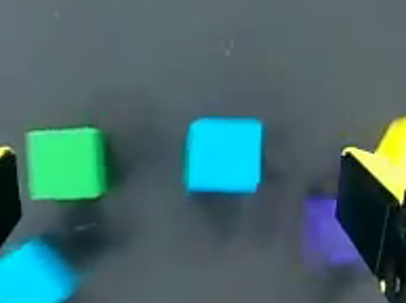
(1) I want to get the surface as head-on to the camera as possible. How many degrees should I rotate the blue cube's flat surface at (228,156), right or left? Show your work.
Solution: Normal (right, down, forward): x=0.07, y=0.01, z=-1.00
Result: Turn it 7 degrees left
